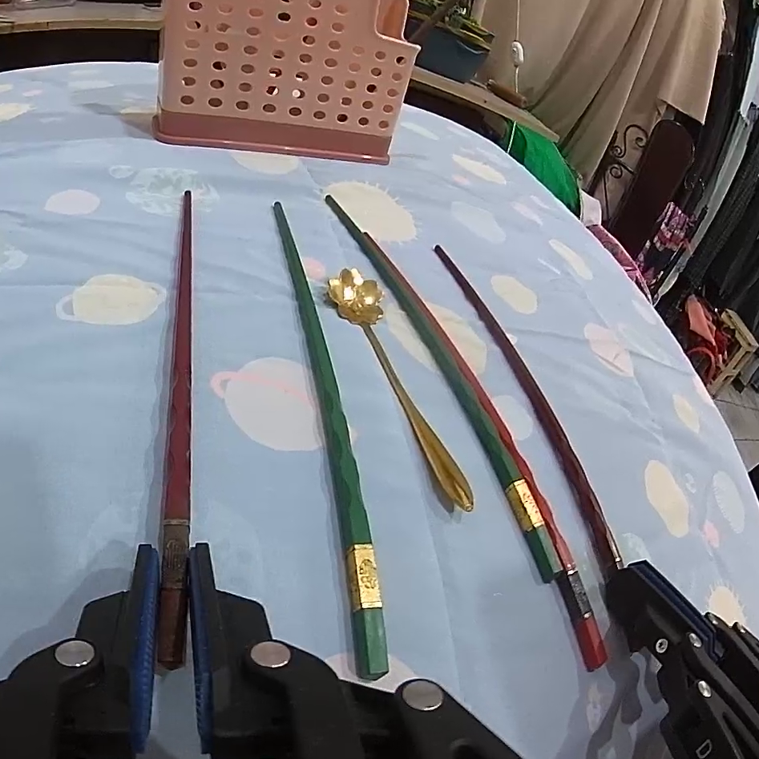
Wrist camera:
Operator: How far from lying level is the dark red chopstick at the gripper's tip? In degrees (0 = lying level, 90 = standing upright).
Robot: 2°
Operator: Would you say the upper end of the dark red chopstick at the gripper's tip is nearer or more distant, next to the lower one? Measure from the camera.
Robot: more distant
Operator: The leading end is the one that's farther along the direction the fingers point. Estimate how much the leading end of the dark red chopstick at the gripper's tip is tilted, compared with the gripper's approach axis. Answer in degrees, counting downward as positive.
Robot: -37
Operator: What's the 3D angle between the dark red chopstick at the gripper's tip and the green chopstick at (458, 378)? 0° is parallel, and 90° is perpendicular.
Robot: 11°
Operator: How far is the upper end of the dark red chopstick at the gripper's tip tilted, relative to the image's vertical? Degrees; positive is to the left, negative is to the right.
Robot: -2
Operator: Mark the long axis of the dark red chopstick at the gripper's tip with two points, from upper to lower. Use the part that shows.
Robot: (187, 191) and (170, 668)
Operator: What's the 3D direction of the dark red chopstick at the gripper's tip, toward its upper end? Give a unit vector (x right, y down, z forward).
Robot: (-0.23, -0.73, 0.64)
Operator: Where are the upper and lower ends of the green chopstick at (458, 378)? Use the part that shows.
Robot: (328, 194) and (554, 580)
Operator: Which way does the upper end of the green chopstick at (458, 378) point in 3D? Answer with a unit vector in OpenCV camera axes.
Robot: (-0.39, -0.75, 0.53)
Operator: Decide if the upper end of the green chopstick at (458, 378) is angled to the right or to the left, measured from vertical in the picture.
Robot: left
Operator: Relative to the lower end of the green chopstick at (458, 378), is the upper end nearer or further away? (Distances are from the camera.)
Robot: further away
